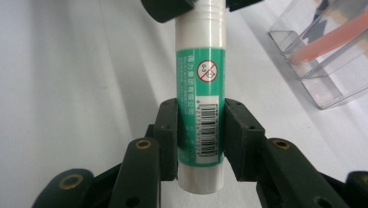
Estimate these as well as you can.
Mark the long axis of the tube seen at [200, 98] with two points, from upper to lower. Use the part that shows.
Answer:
[200, 0] and [200, 193]
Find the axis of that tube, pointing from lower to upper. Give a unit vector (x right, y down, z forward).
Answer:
[-0.01, -0.99, -0.10]
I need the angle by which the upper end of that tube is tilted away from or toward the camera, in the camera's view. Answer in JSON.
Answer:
{"direction": "toward", "degrees": 5}
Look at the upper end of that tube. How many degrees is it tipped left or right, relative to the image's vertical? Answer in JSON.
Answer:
{"direction": "none", "degrees": 0}
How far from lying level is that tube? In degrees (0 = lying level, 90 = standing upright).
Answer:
33 degrees
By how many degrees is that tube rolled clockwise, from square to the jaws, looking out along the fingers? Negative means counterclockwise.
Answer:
-1
